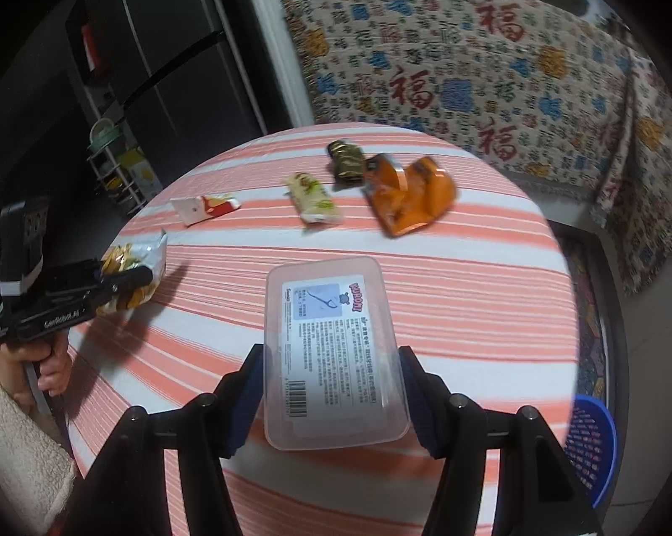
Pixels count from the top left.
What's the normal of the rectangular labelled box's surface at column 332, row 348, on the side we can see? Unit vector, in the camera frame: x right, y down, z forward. [-0.07, -0.56, -0.82]
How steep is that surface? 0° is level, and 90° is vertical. 8°
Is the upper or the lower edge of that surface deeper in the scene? the upper edge
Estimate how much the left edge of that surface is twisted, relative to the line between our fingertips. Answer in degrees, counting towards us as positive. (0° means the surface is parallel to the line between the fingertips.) -5
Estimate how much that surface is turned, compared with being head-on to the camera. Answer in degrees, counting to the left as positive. 5
